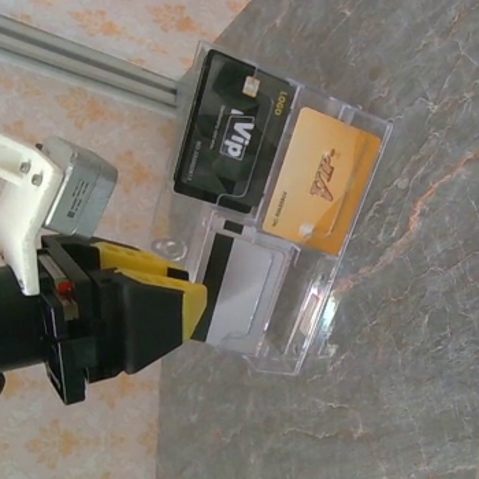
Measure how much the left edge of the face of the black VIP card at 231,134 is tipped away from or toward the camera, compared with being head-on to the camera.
Away by 5 degrees

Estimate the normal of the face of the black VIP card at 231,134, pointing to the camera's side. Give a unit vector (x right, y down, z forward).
x=-0.08, y=0.24, z=-0.97

